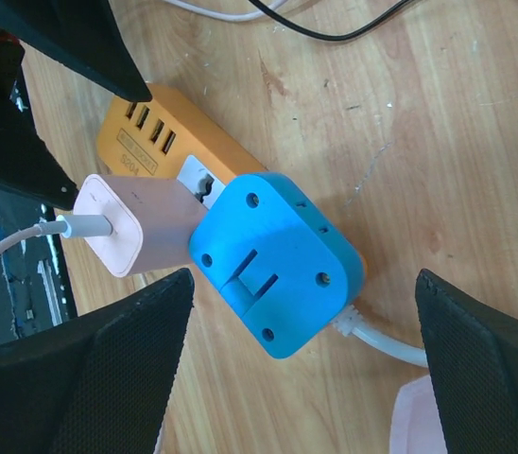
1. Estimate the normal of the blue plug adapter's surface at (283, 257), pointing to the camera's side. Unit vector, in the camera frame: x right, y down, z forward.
x=-0.57, y=0.16, z=-0.81
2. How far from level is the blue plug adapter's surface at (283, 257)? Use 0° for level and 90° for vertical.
4°.
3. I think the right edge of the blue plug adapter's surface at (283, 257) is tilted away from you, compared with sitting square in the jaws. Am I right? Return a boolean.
False
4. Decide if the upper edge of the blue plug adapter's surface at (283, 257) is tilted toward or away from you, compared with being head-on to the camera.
Toward.
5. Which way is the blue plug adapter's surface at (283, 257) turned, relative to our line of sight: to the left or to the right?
Left.
